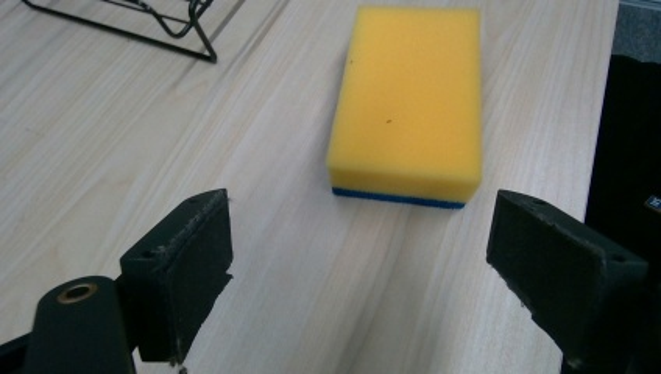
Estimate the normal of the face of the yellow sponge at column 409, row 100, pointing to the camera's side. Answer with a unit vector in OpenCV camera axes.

[-0.09, -0.41, -0.91]

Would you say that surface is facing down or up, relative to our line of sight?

Up.

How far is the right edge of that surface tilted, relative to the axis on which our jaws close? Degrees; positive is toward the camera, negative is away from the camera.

5

